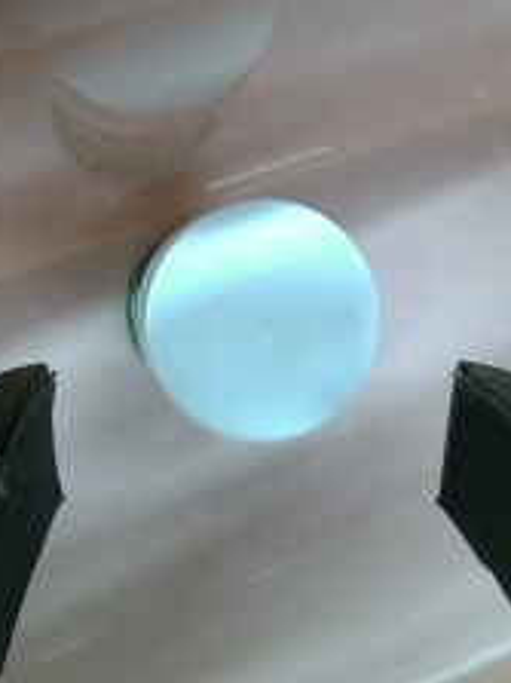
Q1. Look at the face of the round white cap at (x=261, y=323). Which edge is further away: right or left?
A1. Right.

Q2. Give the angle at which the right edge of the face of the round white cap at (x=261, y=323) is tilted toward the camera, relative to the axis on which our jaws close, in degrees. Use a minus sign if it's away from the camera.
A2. -7

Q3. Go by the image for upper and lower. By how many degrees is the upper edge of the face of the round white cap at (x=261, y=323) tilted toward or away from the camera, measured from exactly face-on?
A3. 2° toward.

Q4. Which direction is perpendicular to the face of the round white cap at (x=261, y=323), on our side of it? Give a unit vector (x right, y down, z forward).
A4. [0.23, 0.06, -0.97]

